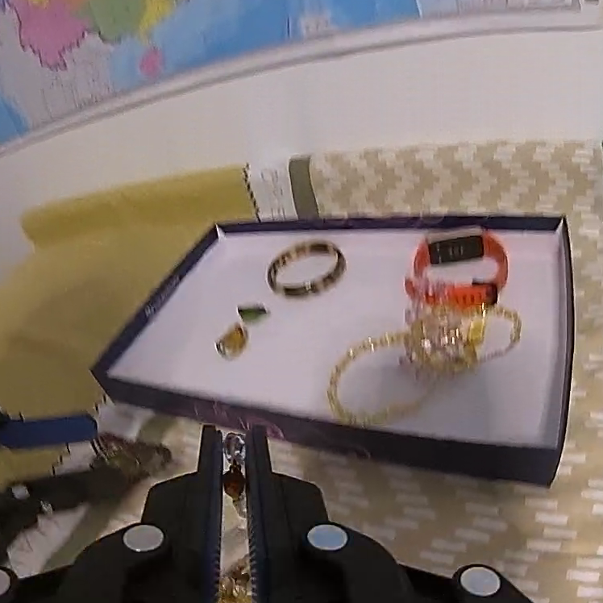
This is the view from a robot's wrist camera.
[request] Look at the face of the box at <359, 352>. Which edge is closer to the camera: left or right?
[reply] right
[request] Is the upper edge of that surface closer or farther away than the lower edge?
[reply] farther away
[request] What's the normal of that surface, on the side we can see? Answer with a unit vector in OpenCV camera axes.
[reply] x=-0.29, y=-0.74, z=-0.61
